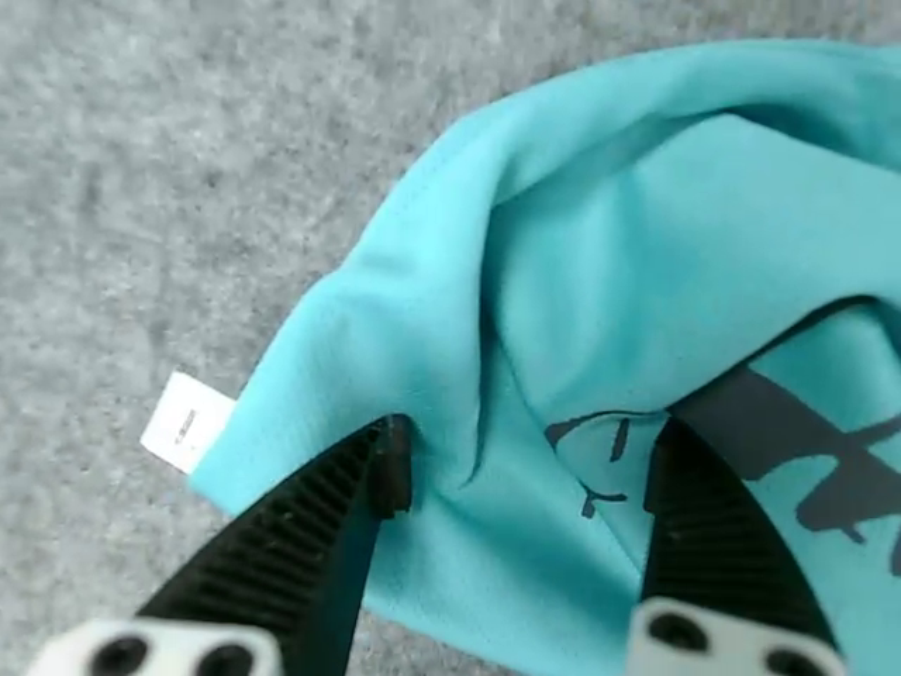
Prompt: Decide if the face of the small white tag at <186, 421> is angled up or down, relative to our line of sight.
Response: Down.

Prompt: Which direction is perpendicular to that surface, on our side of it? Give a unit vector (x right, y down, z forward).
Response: x=-0.01, y=0.22, z=-0.98

